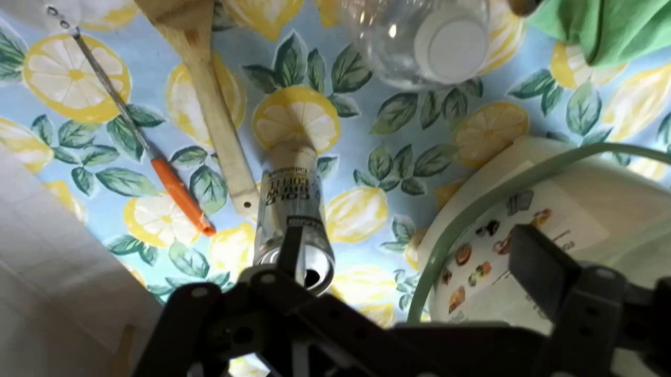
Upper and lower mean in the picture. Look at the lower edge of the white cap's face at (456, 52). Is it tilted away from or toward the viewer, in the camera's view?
away
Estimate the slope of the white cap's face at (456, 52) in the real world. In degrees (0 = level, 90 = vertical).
5 degrees
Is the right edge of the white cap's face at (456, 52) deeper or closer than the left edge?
deeper
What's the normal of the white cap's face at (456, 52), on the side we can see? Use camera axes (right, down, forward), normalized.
(0.09, 0.61, -0.79)
